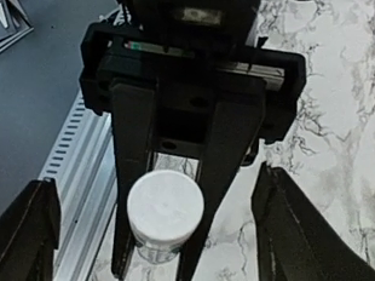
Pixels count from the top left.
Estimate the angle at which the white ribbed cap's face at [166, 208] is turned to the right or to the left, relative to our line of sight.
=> 3 deg right.
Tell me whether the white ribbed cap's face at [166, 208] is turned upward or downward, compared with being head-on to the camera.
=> Up.
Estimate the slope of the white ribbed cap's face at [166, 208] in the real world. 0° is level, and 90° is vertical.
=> 27 deg.
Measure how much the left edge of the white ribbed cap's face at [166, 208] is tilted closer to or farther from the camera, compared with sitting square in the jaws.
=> 0 deg.
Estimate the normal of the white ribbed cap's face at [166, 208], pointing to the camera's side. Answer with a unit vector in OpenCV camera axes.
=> (0.09, -0.32, -0.94)
